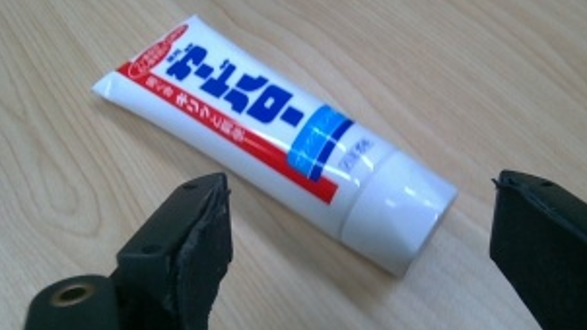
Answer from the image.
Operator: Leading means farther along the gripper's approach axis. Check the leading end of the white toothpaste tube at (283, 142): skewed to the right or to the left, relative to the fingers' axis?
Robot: to the left
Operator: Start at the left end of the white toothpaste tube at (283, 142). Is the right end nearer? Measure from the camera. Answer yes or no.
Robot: yes
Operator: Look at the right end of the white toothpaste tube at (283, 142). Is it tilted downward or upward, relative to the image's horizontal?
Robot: downward
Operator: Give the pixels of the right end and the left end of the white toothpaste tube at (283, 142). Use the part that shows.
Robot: (430, 237) and (123, 38)
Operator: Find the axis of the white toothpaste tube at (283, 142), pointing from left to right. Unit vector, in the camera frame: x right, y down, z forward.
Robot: [0.75, 0.50, -0.43]
